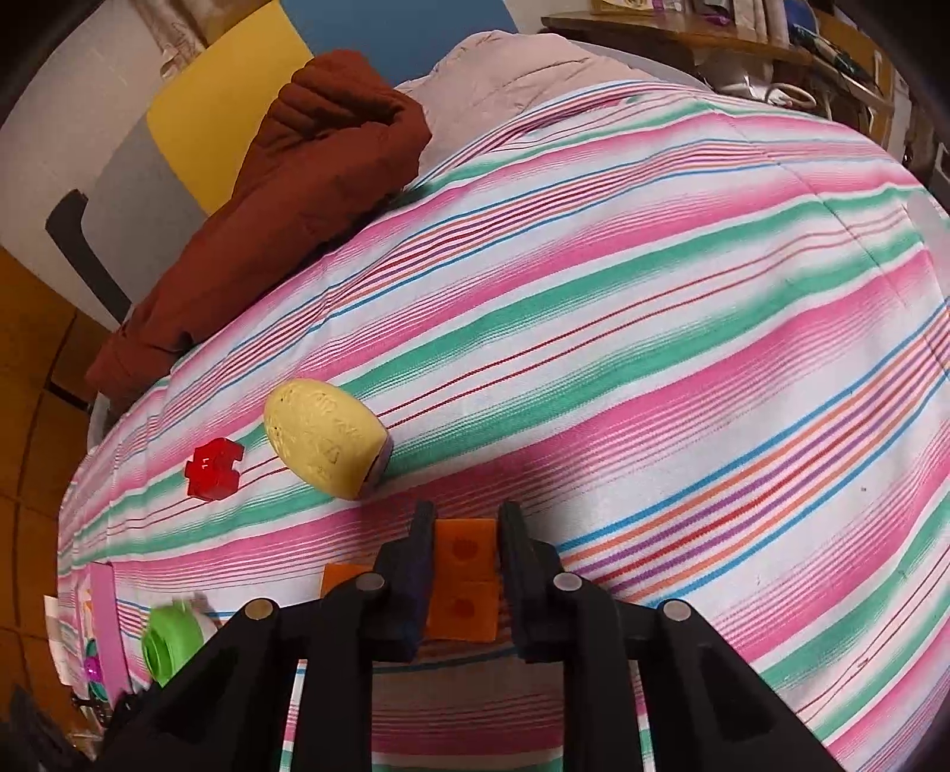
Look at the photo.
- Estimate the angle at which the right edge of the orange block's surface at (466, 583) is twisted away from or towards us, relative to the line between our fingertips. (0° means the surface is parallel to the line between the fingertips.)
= 6 degrees towards
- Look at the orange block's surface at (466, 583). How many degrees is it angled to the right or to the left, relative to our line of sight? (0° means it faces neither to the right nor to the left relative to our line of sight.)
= 6 degrees left
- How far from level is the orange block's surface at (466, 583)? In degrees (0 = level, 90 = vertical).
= 13 degrees
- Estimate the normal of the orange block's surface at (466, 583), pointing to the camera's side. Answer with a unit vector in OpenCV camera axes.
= (-0.09, -0.39, -0.92)
